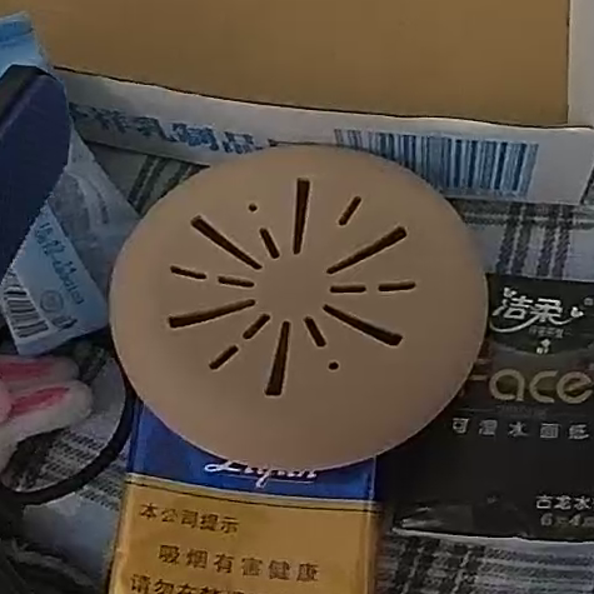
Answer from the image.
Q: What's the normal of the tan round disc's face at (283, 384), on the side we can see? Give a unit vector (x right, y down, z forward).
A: [-0.14, -0.42, -0.90]
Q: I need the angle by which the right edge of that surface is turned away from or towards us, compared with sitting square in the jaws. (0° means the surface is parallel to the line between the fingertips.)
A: towards by 3 degrees
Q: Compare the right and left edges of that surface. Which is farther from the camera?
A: left
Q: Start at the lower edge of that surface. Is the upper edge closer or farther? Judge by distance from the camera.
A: farther
